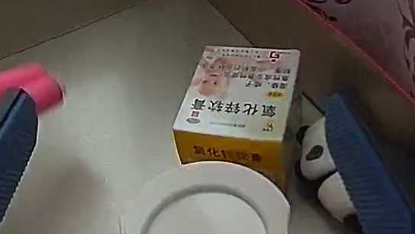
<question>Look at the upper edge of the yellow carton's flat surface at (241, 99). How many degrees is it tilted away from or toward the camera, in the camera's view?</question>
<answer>40° away from the camera</answer>
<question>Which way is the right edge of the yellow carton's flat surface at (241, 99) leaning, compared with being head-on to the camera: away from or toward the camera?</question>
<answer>toward the camera</answer>
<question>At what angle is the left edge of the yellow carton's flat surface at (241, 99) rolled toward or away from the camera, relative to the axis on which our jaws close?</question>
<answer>12° away from the camera</answer>
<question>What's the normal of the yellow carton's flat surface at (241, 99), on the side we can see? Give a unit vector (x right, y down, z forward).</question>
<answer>(-0.16, -0.62, -0.77)</answer>
